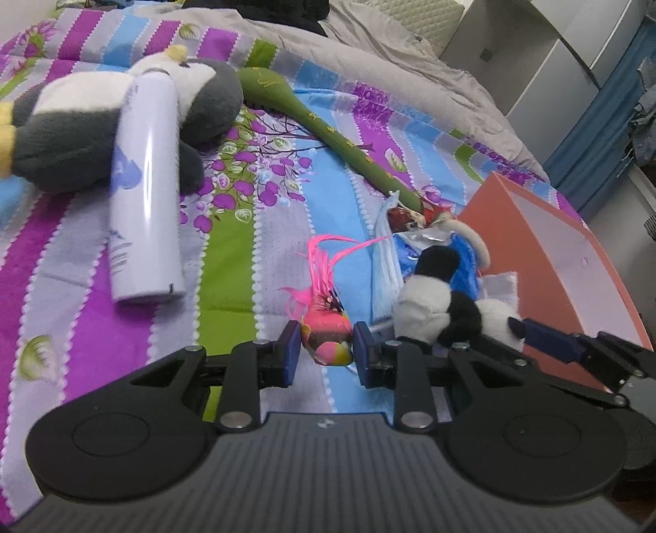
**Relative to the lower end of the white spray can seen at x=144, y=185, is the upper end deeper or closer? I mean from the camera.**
Deeper

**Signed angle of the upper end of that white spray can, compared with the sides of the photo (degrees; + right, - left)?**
3

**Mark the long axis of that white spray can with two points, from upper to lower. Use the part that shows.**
x=158, y=69 and x=148, y=302

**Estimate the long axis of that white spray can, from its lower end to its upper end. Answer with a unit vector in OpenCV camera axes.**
x=-0.20, y=-0.97, z=0.17

